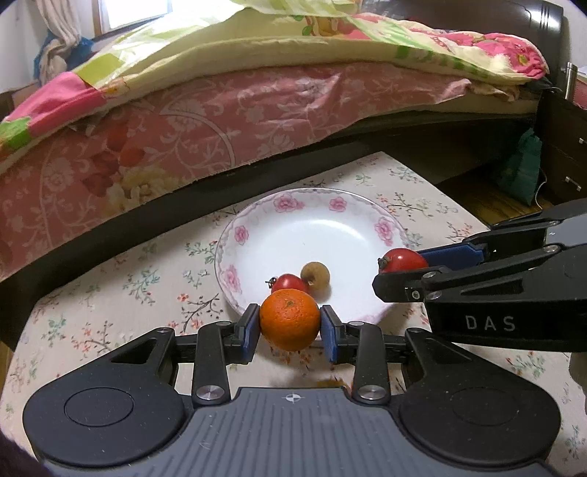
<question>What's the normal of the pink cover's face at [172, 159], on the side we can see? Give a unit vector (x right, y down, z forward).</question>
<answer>x=0.44, y=0.31, z=-0.84</answer>
